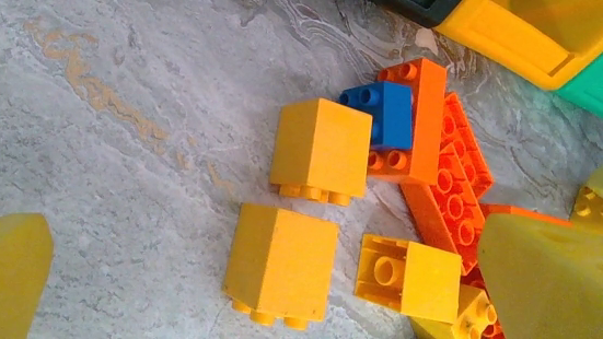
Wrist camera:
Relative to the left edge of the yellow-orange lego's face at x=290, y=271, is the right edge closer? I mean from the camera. No
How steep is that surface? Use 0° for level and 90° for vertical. 2 degrees
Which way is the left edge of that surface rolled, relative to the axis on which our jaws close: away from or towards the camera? Towards the camera
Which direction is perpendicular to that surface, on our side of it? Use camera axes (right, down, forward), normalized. (0.55, 0.02, -0.83)
